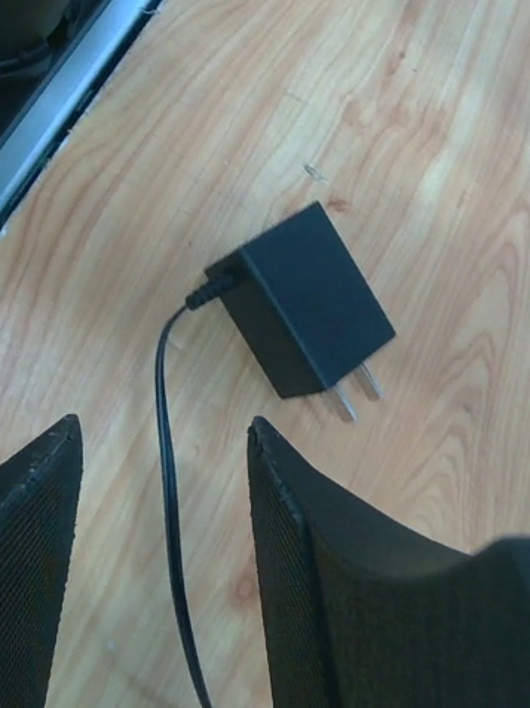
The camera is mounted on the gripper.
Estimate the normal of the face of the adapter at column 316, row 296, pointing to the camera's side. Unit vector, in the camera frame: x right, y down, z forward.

[0.49, -0.14, -0.86]

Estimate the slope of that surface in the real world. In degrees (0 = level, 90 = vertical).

1°

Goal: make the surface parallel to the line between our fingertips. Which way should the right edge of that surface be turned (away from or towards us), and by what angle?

turn it 23° towards us

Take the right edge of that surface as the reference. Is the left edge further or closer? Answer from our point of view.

closer

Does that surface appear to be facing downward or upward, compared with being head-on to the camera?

up

